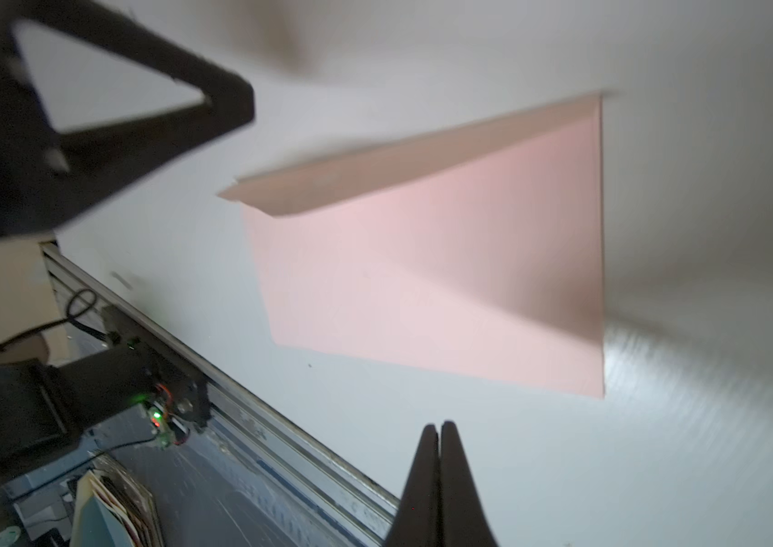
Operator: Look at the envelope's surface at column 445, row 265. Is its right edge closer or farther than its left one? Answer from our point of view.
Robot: Closer.
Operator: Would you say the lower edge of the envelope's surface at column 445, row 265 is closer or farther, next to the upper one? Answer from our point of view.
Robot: Farther.
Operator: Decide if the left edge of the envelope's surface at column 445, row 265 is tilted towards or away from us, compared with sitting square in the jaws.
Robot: Away.
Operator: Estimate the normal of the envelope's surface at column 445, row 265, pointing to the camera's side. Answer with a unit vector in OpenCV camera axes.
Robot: (-0.55, 0.30, -0.78)
